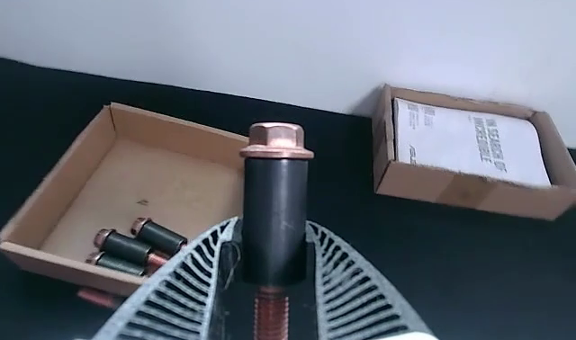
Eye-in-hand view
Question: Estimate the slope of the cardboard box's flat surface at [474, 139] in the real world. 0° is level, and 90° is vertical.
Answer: 1°

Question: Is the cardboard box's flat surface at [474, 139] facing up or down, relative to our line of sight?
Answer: up

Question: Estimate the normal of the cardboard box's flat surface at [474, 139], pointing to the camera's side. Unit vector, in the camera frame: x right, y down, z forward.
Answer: x=0.06, y=-0.66, z=-0.75

